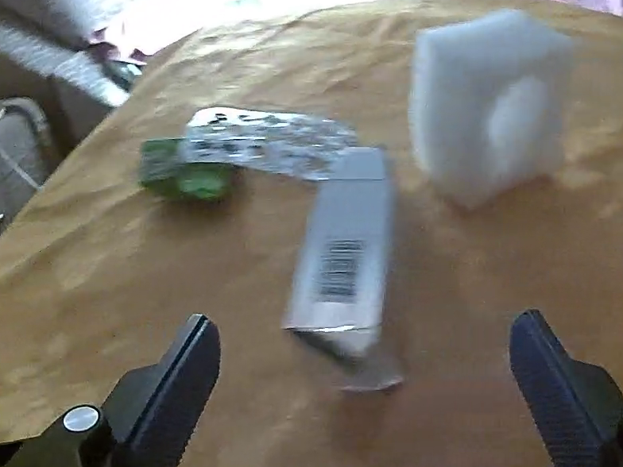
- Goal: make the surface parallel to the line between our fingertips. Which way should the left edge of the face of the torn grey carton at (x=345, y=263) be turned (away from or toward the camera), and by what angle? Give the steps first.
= Normal (right, down, forward): (-0.15, -0.69, -0.71)
Line between the fingertips: (0.99, 0.01, -0.11)
Result: Turn it toward the camera by 4°
